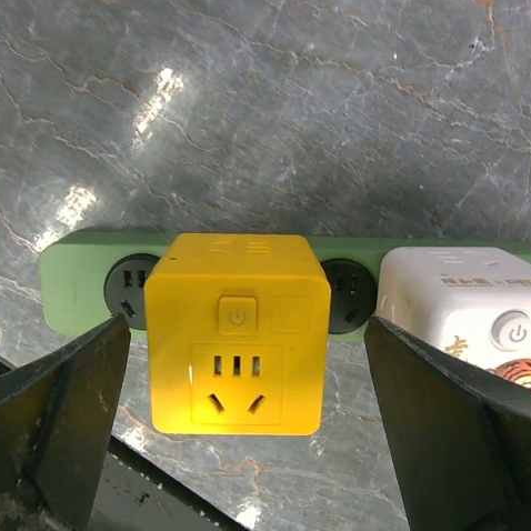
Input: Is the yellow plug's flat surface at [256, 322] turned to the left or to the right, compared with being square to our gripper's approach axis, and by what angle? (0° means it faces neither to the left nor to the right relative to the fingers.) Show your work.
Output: Normal (right, down, forward): (0.04, 0.26, -0.96)
Fingers: (-0.03, -0.76, 0.65)
Result: right by 1 deg
